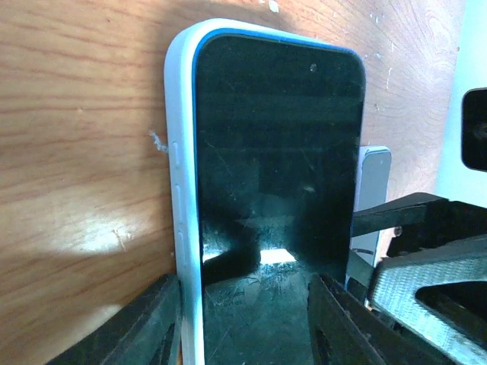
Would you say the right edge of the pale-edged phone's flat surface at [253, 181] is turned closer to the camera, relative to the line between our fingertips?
No
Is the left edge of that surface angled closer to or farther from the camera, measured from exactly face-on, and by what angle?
Closer to the camera by 36°
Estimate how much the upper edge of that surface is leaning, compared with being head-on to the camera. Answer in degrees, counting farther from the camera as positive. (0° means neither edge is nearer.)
-14
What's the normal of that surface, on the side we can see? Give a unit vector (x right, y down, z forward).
(0.56, 0.20, -0.81)
